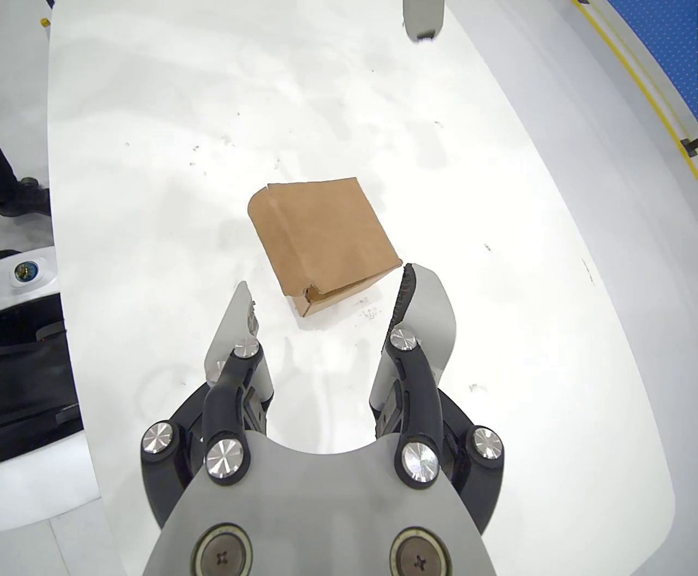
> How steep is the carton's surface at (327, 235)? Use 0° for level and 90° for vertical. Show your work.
Normal (right, down, forward): (0.46, -0.32, -0.83)
Up: (0.17, -0.19, -0.97)
Result: 20 degrees
